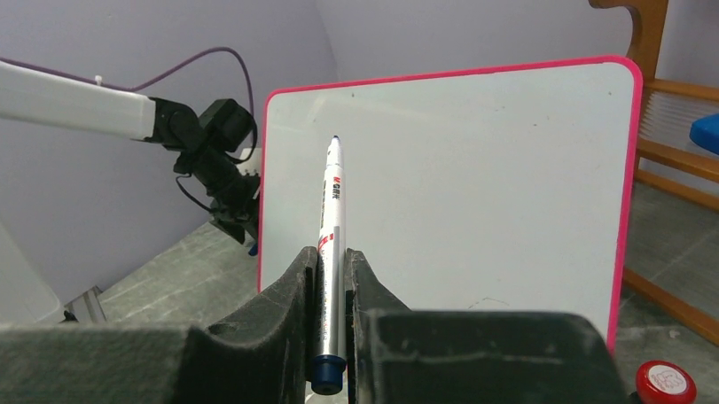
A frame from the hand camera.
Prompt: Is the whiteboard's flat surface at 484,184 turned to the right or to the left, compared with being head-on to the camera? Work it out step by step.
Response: Normal (right, down, forward): [-0.50, 0.02, -0.87]
Result: to the left

